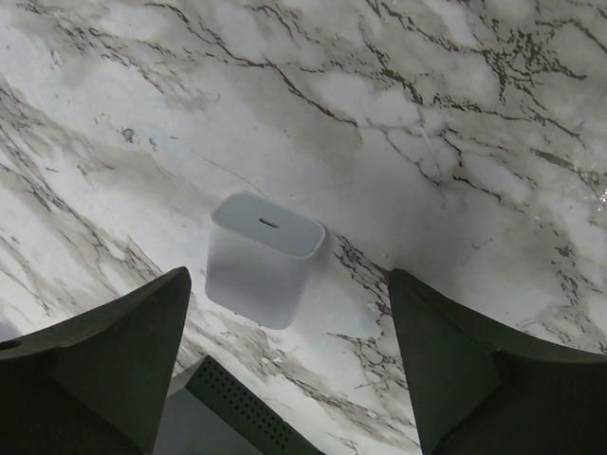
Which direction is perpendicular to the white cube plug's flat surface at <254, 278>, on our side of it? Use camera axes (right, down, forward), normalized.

(-0.36, 0.51, -0.78)

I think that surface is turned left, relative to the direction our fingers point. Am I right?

yes

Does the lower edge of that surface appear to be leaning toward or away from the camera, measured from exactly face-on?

away

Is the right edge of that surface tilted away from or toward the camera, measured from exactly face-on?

toward

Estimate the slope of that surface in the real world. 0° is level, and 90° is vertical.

1°

